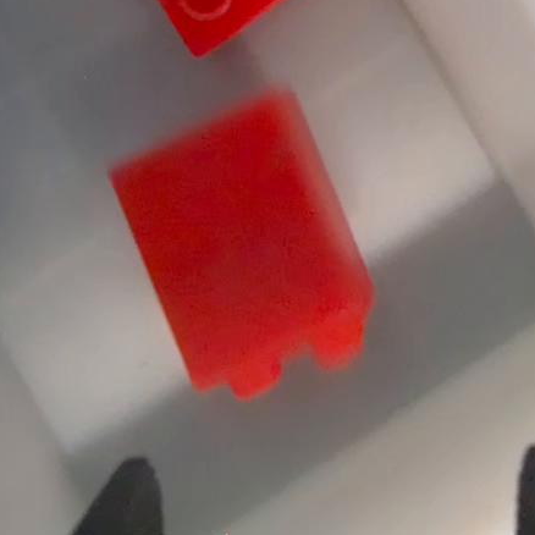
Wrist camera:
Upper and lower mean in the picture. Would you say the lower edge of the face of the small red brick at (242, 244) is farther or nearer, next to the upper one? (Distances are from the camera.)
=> farther
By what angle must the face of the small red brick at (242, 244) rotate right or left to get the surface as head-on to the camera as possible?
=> turn it 6 degrees right
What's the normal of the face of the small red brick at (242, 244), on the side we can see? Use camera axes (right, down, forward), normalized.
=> x=-0.07, y=0.22, z=-0.97
